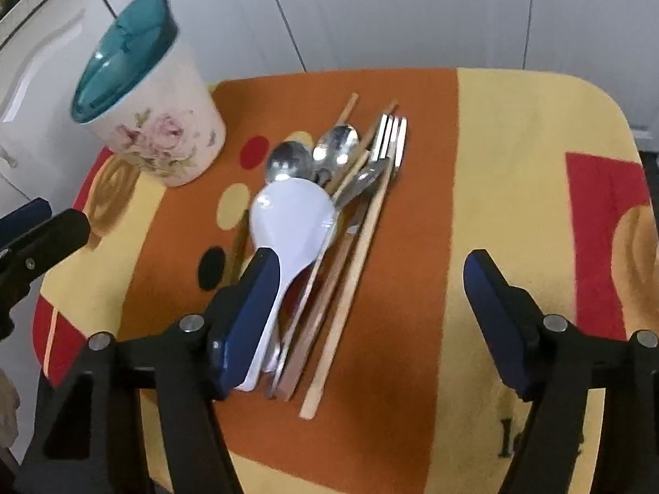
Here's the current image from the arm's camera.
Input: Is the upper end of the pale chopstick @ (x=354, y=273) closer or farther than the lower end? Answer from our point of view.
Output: farther
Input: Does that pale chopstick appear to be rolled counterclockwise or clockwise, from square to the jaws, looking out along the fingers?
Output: clockwise
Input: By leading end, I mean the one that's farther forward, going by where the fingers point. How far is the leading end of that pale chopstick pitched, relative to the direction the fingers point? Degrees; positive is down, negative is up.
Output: -46
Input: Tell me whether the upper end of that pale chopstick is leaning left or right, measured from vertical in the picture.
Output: right
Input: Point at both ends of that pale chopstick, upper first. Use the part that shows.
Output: (x=402, y=123) and (x=305, y=419)
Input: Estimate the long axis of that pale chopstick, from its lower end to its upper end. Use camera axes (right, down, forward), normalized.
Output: x=0.33, y=-0.92, z=0.23
